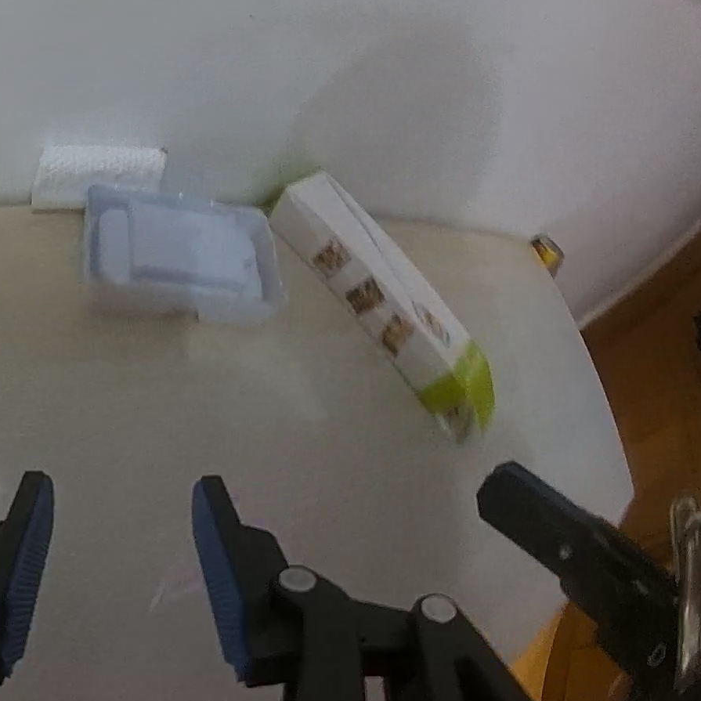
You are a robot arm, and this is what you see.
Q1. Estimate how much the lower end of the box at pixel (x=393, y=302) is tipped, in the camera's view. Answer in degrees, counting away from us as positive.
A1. 5

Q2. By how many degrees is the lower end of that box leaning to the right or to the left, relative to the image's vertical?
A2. Right by 39 degrees

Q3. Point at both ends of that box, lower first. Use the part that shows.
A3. (x=484, y=427) and (x=287, y=187)

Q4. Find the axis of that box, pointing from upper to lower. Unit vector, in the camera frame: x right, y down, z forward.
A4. (0.65, 0.76, 0.09)

